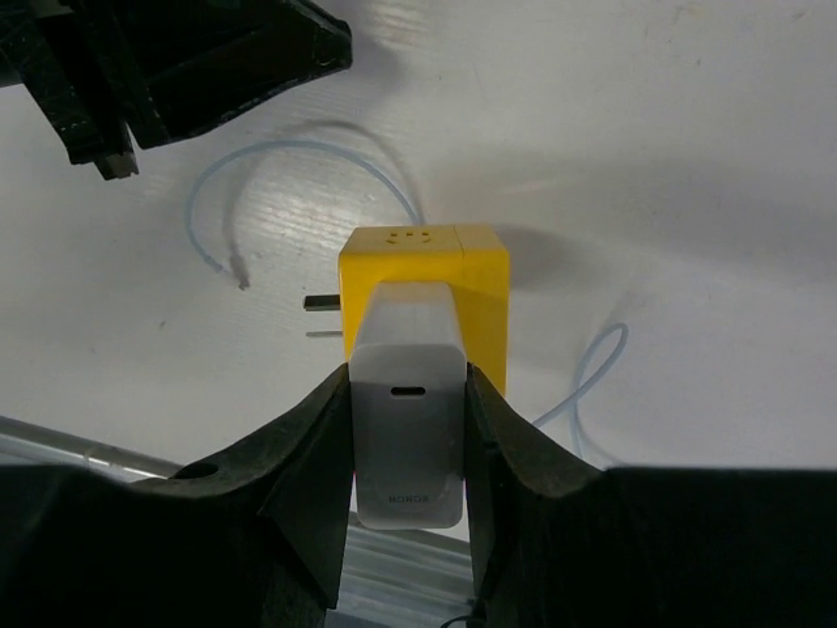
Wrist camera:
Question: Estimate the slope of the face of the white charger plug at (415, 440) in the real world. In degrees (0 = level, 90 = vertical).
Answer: 9 deg.

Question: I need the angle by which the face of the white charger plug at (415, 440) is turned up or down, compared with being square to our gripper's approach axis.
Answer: Up by 32 deg.

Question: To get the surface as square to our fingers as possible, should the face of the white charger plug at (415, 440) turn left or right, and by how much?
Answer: Turn it left by 2 deg.

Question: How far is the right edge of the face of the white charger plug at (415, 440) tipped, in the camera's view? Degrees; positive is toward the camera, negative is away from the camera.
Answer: 0

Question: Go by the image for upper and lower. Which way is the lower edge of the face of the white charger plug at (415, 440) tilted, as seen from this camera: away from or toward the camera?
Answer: Away.

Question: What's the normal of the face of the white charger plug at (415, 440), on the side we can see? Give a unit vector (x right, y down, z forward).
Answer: (0.00, 0.31, -0.95)

